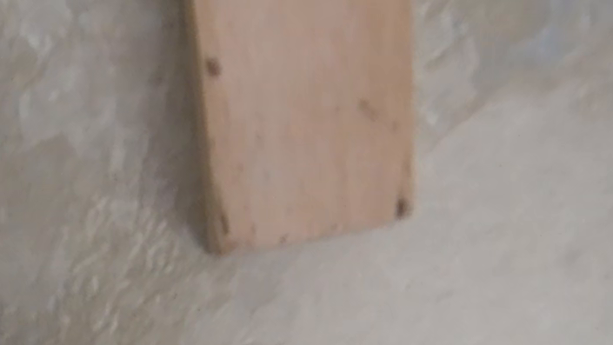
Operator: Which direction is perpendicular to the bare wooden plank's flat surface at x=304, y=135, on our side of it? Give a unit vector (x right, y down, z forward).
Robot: (0.22, -0.11, -0.97)
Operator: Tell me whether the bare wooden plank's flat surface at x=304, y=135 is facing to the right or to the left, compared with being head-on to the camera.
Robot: to the right
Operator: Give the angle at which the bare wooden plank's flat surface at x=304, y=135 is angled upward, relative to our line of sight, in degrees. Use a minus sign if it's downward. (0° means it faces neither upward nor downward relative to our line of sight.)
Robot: 9
